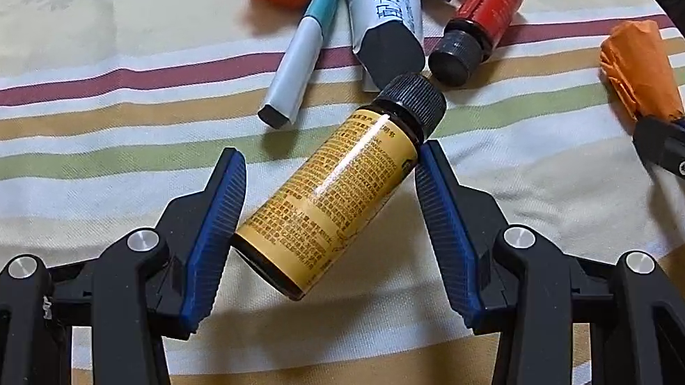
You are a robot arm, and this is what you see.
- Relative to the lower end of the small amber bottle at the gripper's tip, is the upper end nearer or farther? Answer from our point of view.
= Farther.
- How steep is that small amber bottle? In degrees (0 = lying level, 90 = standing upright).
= 1 degree.
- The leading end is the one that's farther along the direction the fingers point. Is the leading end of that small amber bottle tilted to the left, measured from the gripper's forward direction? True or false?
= False.
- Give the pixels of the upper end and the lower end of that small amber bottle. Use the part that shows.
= (428, 80) and (261, 276)
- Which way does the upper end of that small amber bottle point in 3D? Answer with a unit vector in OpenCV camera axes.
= [0.61, -0.73, 0.32]
